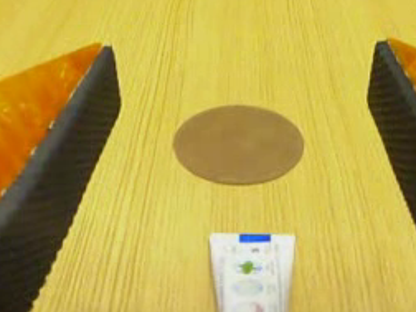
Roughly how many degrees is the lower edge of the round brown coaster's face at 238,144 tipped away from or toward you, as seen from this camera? toward me by 38 degrees
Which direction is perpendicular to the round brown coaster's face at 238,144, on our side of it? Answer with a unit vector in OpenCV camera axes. [-0.01, -0.59, -0.81]
